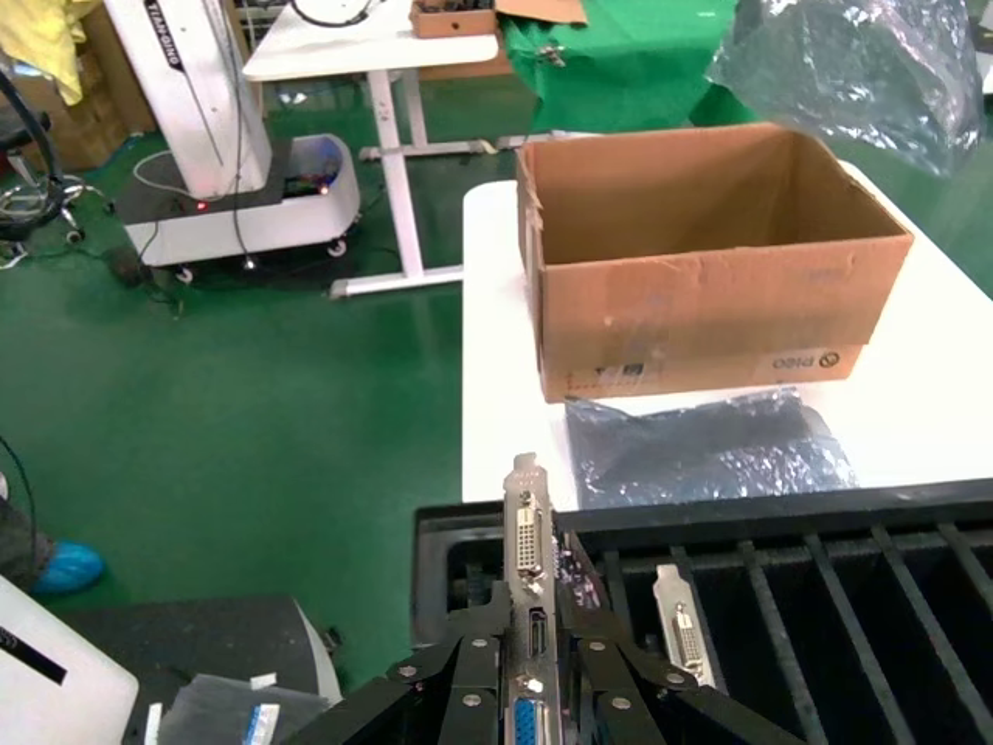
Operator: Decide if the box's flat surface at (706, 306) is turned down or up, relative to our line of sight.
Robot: Down
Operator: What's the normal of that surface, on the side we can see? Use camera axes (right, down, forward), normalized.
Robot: x=0.05, y=0.71, z=-0.70
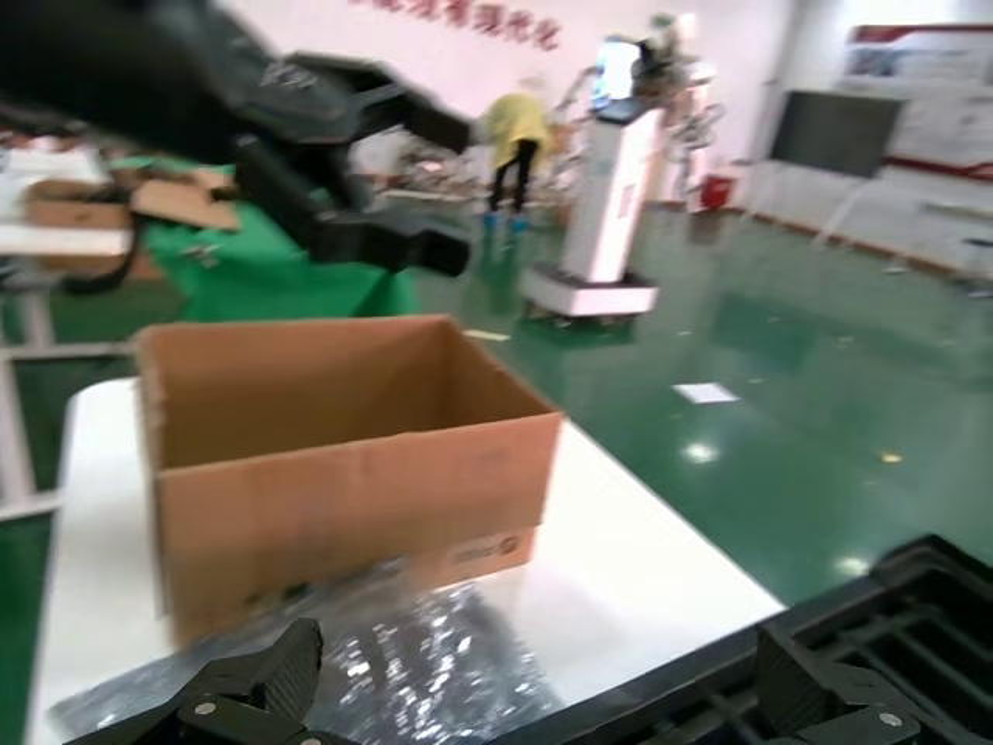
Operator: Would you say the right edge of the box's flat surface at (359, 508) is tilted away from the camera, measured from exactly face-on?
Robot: Yep
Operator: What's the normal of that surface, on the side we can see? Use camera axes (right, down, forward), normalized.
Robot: x=0.48, y=0.44, z=-0.76
